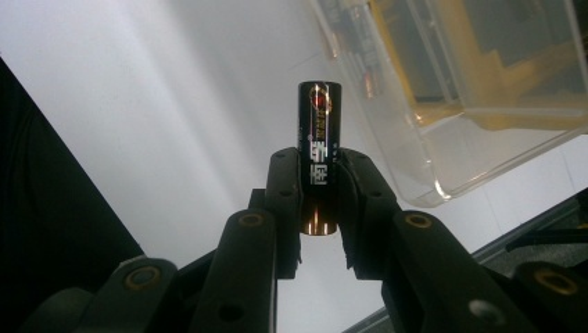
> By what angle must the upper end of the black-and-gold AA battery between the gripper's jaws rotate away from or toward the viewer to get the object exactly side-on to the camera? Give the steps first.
Ends: upper 321,81; lower 318,234
Axis, lower to upper (right, down, forward): (0.01, -0.99, -0.13)
Result: turn it 6° away from the viewer
